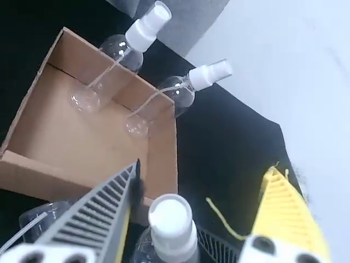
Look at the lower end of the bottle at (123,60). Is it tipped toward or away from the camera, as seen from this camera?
Away.
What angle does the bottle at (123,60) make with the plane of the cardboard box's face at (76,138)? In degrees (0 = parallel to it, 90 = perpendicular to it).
79 degrees.
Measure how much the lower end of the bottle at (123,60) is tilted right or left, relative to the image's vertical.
35 degrees left.
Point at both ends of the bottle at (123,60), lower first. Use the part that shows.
(85,114) and (164,3)
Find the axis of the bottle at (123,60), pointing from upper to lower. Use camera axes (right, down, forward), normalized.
x=-0.58, y=0.40, z=0.71
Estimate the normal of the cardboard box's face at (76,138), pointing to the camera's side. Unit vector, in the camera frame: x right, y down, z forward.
x=0.67, y=-0.48, z=-0.57
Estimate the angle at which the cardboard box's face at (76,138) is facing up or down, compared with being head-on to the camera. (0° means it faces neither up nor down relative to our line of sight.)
30 degrees up.
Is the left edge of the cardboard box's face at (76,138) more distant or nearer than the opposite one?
Nearer.
